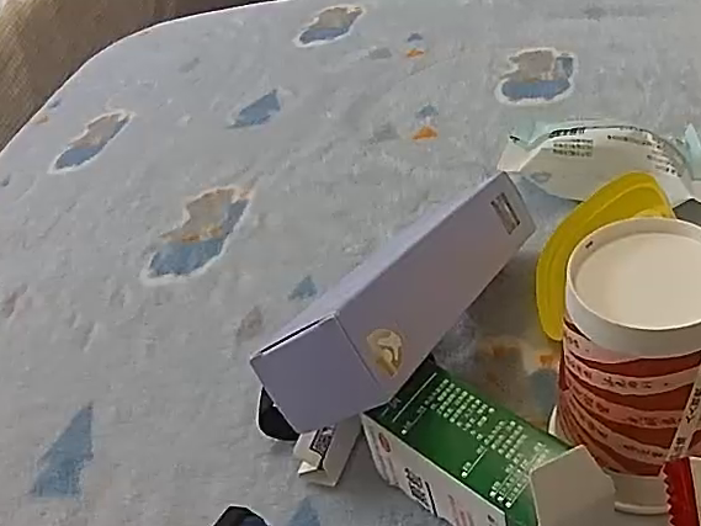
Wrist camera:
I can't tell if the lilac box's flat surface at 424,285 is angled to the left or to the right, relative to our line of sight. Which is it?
Right
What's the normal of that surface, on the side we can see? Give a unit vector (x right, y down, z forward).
[0.68, -0.38, -0.63]
